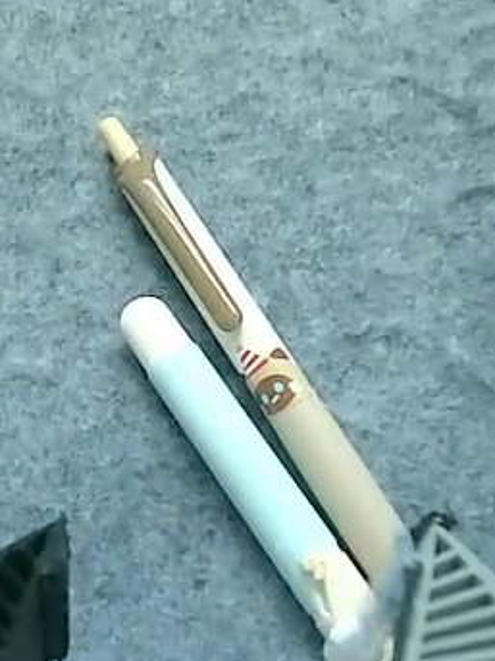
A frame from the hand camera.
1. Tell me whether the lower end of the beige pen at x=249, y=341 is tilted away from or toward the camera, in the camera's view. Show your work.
Ends: lower x=398, y=568; upper x=105, y=118
Axis, upper to lower (right, down, forward): (0.53, 0.81, -0.24)
Result: toward the camera
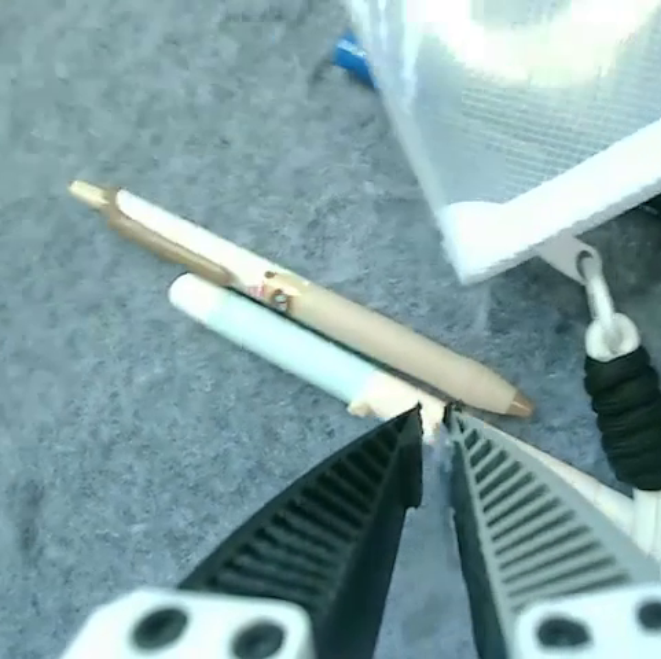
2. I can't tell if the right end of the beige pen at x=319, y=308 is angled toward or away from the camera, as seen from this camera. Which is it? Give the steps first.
Ends: right x=531, y=413; left x=71, y=185
Axis, left to right (right, down, forward): (0.86, 0.44, -0.28)
Result: toward the camera
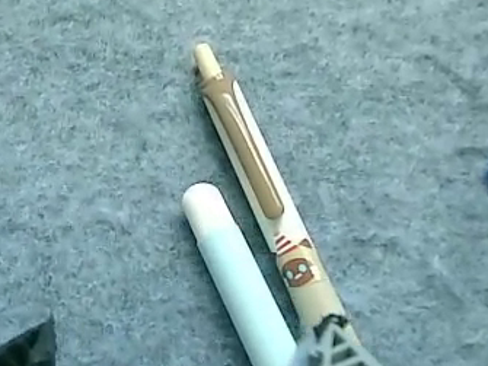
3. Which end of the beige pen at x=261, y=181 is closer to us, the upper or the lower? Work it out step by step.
Ends: upper x=202, y=43; lower x=323, y=322
Axis, lower to upper (right, down, forward): (-0.37, -0.88, 0.29)
Result: the lower end
